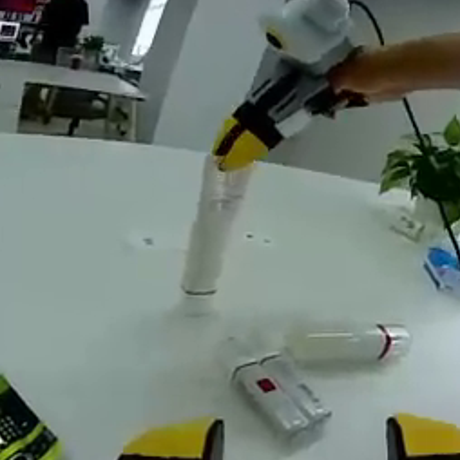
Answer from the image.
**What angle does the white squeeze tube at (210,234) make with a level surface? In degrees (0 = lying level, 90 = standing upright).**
87 degrees.

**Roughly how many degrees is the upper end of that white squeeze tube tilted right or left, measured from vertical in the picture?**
Right by 12 degrees.

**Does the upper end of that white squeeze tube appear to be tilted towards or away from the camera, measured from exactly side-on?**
Towards.

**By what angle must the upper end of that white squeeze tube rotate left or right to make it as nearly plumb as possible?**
Turn it right by 3 degrees.

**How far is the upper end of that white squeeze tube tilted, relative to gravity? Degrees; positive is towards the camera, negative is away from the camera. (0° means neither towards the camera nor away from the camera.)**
0

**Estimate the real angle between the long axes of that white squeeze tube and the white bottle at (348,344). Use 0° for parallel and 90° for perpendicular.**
89 degrees.

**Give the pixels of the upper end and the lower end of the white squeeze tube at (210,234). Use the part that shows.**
(227,159) and (195,309)

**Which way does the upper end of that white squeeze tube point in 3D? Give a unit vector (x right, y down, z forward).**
(0.21, -0.90, -0.37)

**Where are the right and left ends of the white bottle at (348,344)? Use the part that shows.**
(410,342) and (286,345)

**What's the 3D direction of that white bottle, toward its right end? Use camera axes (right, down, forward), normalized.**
(0.96, 0.12, 0.24)

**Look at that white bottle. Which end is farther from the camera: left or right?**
Right.

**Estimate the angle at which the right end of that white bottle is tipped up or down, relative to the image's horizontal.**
Up by 2 degrees.

